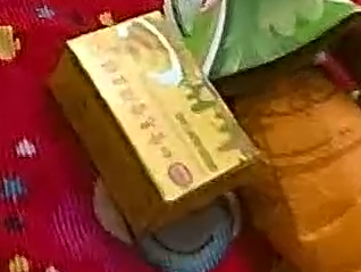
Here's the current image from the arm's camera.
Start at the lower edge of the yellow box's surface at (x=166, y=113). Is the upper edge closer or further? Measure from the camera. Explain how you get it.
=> Normal (right, down, forward): [0.39, -0.48, -0.78]
Result: further
